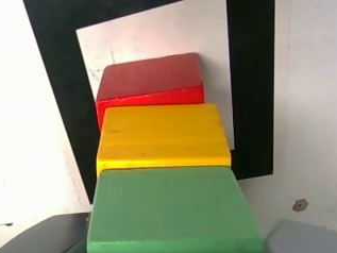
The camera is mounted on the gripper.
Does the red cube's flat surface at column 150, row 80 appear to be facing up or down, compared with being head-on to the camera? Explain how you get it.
Normal (right, down, forward): (-0.08, -0.90, -0.44)
Result: Up.
